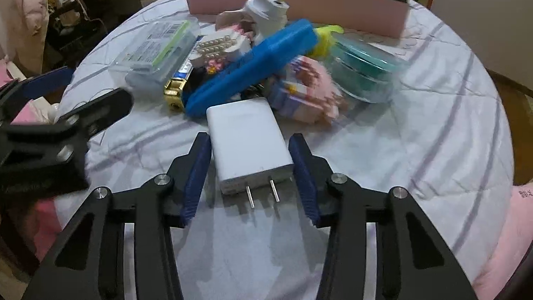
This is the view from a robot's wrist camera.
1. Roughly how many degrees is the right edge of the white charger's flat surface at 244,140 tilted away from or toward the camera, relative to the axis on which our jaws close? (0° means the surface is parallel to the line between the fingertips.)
3 deg toward
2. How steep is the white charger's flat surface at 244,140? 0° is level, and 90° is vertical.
3 deg
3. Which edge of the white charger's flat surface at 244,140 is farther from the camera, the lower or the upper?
upper
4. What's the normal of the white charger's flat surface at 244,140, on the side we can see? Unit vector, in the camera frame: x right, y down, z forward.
x=0.02, y=-0.48, z=-0.88
